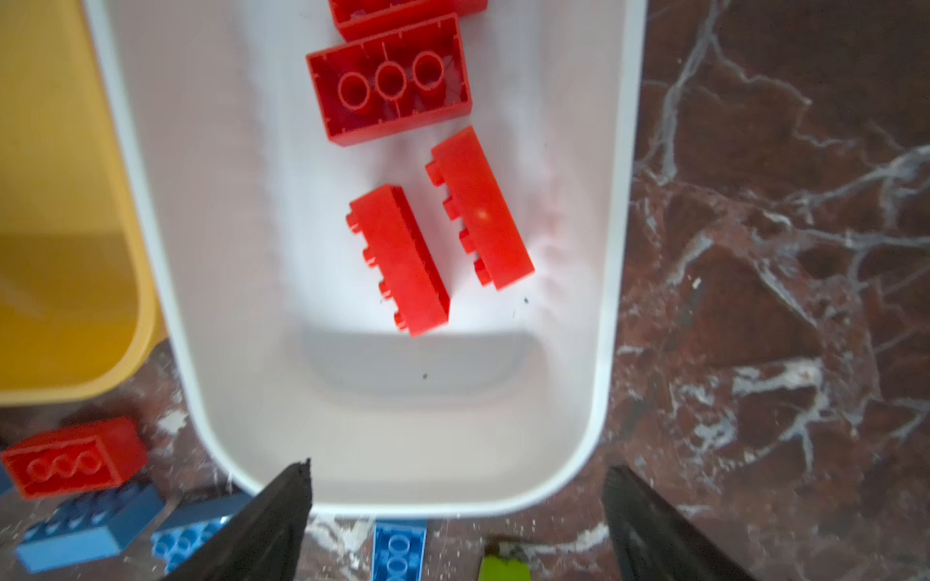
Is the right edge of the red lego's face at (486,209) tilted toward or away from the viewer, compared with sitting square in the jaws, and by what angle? Toward by 2 degrees
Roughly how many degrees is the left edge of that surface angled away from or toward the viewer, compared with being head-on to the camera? Toward by 4 degrees
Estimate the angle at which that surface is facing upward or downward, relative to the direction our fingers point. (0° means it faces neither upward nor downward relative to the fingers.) Up by 11 degrees
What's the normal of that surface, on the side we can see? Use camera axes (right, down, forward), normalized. [0.01, 0.26, -0.96]
